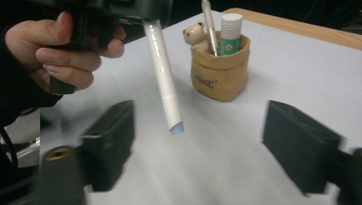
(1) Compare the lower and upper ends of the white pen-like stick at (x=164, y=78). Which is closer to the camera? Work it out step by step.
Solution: Ends: upper (x=151, y=18); lower (x=177, y=133)
Axis, lower to upper (right, down, forward): [-0.22, -0.97, 0.07]
Result: The lower end
